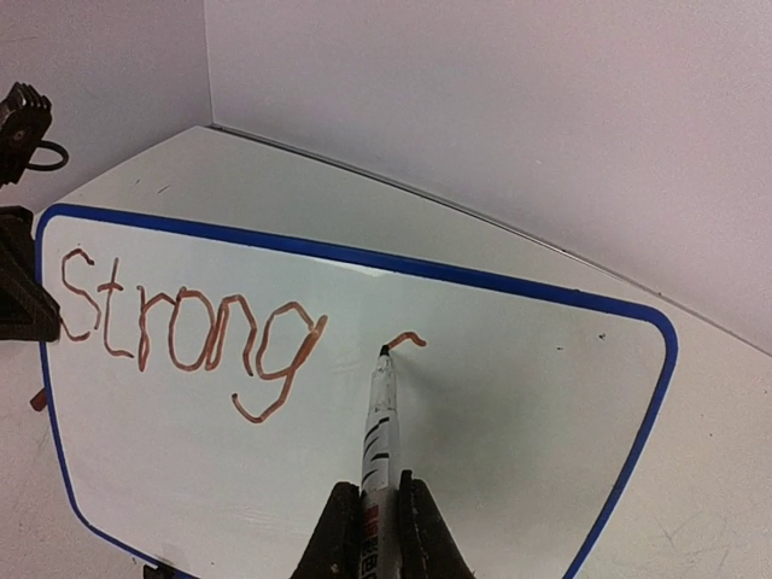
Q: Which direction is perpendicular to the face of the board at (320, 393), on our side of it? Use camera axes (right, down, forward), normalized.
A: x=-0.09, y=0.20, z=-0.97
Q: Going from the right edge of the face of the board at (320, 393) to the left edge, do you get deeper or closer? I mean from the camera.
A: deeper
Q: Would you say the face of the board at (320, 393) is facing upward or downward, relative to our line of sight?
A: down
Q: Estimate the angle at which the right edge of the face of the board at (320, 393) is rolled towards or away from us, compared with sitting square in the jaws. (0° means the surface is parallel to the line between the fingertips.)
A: 7° towards
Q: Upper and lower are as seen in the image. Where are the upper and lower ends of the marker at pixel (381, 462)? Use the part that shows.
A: (384, 345) and (378, 578)
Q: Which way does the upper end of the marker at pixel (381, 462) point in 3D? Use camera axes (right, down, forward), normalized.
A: x=0.00, y=-0.34, z=0.94
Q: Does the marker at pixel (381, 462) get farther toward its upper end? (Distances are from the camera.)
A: yes
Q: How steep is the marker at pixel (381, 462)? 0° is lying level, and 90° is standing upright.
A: 24°
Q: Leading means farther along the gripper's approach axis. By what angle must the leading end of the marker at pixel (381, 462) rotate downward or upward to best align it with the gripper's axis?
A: turn it 6° up
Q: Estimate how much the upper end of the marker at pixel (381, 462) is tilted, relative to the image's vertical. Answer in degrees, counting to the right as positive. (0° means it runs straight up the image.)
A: 1
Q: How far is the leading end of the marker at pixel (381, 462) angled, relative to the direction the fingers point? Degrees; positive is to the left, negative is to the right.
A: -2
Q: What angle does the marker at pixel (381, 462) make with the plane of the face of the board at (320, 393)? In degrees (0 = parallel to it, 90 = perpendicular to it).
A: 80°
